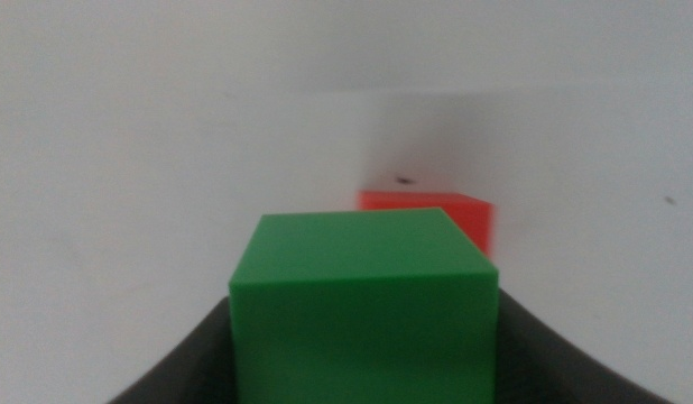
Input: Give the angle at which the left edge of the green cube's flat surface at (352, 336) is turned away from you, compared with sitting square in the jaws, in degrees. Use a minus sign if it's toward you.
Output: 0
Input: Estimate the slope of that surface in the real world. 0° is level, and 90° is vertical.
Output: 10 deg
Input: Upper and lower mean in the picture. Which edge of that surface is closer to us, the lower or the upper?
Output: Upper
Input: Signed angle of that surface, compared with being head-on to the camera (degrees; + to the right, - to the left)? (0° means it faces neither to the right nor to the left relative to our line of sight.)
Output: 1
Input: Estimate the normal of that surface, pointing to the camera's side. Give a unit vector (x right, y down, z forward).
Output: (0.00, 0.25, -0.97)
